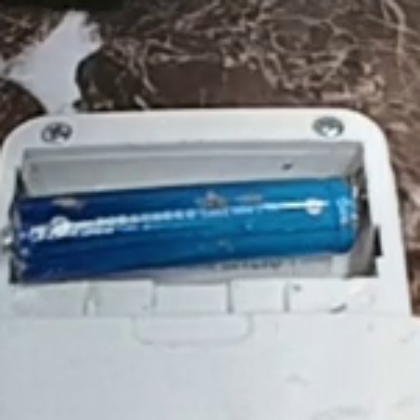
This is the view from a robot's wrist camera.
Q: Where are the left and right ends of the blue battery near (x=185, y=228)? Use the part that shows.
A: (x=11, y=245) and (x=359, y=217)
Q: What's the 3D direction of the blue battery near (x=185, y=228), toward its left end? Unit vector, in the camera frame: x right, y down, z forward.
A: [-1.00, 0.08, -0.04]
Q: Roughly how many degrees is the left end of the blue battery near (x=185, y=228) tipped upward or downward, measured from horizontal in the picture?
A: 5 degrees down.
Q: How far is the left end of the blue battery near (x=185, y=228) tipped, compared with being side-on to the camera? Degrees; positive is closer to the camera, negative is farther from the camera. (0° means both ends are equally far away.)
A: 1
